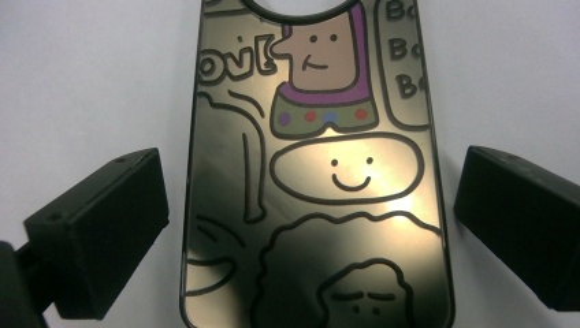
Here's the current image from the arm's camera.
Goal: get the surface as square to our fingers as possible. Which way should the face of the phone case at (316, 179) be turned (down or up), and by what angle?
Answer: Turn it 32° down.
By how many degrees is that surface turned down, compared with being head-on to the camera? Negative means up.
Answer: -11
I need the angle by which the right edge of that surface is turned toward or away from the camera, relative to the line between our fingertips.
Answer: 7° toward.
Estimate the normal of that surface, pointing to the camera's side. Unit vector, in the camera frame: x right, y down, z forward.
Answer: (-0.11, -0.24, -0.97)
